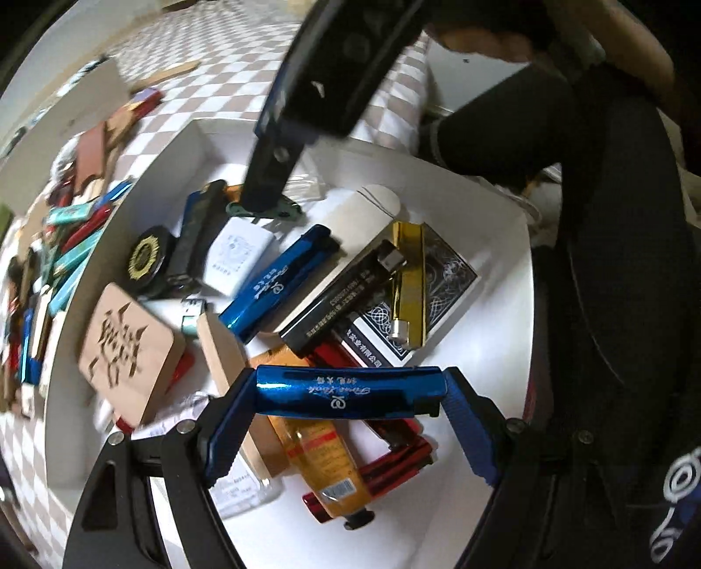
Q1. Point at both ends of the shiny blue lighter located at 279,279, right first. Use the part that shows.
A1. 331,232 and 229,329

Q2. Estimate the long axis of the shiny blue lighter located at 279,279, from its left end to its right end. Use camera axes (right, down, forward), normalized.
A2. [0.64, -0.67, 0.38]

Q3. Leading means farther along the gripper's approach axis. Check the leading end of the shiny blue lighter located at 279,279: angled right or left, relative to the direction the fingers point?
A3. Right

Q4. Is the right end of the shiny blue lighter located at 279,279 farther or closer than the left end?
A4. Farther

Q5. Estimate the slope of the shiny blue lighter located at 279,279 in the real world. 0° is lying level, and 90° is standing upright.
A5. 4°

